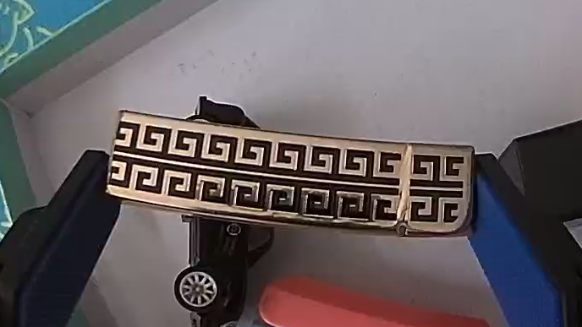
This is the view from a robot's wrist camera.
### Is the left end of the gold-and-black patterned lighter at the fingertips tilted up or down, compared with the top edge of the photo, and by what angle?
Up by 6 degrees

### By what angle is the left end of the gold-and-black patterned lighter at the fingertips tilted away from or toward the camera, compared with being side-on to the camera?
0 degrees

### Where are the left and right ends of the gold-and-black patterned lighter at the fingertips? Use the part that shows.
(110, 154) and (475, 194)

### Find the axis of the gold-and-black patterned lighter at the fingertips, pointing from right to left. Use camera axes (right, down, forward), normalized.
[-0.99, -0.11, 0.01]

